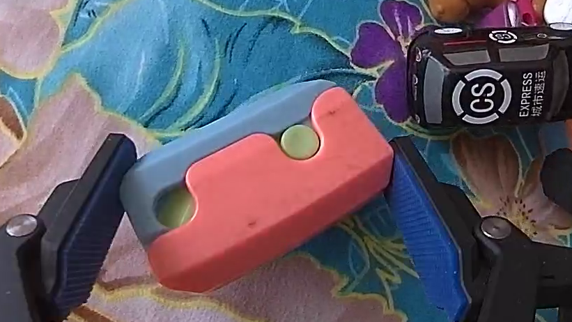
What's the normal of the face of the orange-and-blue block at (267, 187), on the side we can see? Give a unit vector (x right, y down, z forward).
(0.04, -0.31, -0.95)
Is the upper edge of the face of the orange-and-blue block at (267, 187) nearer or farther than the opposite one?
Farther
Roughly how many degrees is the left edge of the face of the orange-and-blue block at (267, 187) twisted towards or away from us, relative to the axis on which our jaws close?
2 degrees away from us
